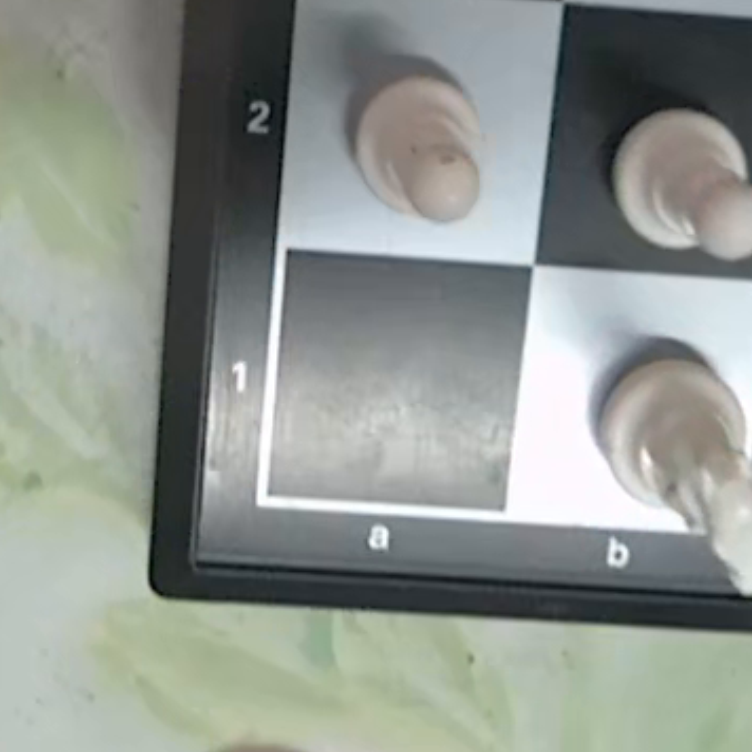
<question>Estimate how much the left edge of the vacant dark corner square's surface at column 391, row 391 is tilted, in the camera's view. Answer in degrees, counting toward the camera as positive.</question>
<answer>7</answer>
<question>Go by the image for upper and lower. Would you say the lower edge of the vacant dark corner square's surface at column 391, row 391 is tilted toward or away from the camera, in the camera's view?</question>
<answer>Away</answer>
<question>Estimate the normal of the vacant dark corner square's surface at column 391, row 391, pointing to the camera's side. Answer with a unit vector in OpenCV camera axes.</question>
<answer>[0.11, 0.36, -0.93]</answer>
